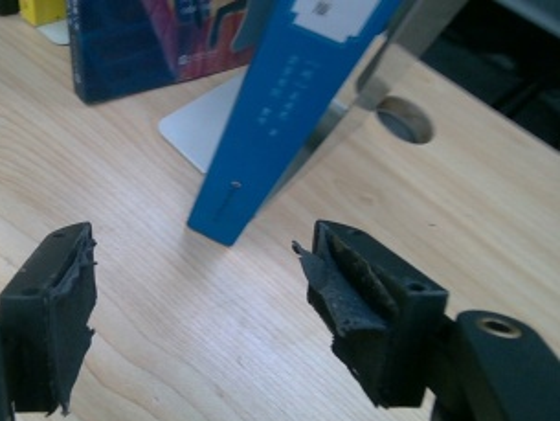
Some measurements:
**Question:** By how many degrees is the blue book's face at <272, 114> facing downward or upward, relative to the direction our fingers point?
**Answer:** downward by 37°

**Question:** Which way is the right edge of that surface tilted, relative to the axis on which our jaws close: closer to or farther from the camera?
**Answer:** closer to the camera

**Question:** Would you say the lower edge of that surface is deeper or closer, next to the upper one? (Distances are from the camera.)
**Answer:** deeper

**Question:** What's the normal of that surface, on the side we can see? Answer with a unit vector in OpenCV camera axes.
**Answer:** (-0.26, 0.73, -0.64)

